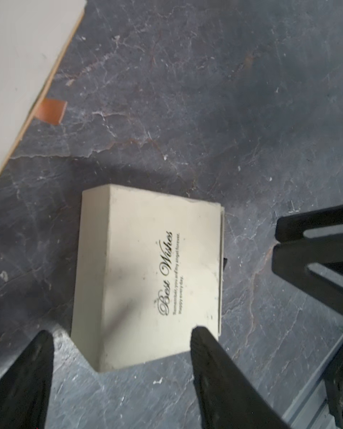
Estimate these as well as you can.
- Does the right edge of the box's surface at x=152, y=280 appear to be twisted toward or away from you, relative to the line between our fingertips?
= Away.
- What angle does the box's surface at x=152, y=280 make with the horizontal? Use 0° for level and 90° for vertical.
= 2°.
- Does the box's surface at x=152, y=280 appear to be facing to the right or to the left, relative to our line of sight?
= Right.
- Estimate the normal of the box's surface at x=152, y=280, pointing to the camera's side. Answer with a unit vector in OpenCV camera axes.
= x=0.65, y=-0.03, z=-0.76
